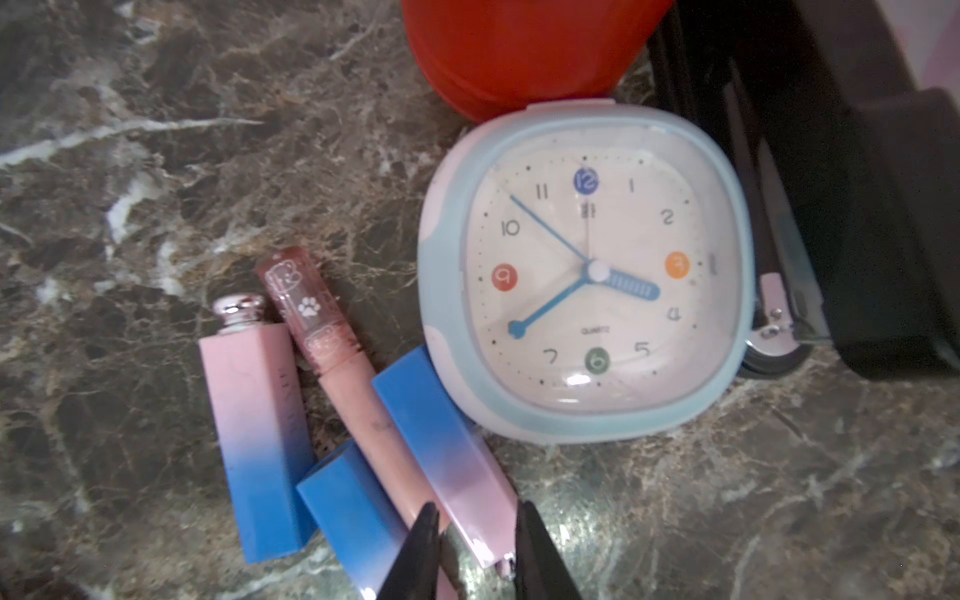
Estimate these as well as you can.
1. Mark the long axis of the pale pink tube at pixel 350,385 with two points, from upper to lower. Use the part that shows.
278,250 and 423,522
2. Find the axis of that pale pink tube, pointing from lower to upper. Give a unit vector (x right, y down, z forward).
[-0.50, -0.86, 0.01]
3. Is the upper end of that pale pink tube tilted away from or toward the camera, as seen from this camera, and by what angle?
0°.
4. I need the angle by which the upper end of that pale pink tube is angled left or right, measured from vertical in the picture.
Left by 28°.
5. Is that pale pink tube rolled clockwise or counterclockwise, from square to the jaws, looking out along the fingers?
Counterclockwise.
